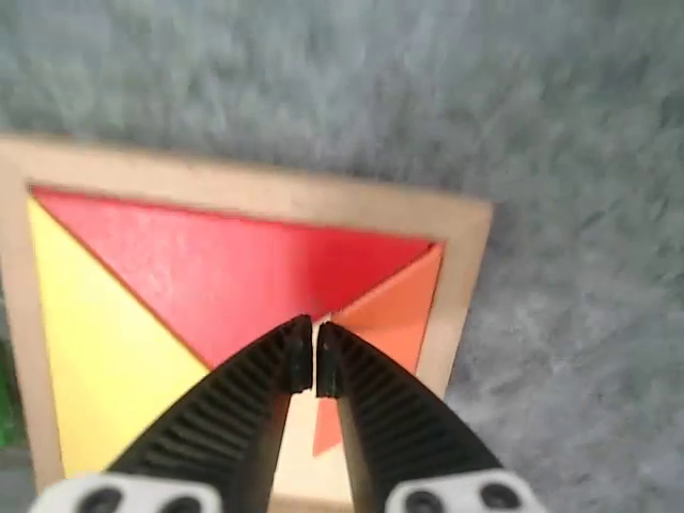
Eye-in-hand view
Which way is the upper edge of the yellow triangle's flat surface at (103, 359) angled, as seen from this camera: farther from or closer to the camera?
closer

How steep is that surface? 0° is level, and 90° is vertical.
2°

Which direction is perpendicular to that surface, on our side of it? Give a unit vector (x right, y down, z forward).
(-0.03, 0.41, -0.91)

